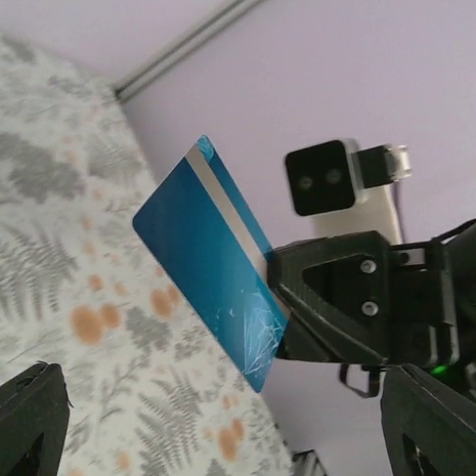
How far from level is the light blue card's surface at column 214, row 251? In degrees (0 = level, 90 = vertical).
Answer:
30 degrees.
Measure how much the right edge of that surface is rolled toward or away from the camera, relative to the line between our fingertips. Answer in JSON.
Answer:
{"direction": "away", "degrees": 44}
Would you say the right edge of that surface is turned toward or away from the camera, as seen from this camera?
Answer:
Away.
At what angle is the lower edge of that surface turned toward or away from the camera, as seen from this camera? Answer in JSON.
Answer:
{"direction": "toward", "degrees": 7}
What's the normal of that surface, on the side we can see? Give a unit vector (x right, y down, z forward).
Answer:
x=0.71, y=-0.11, z=-0.70
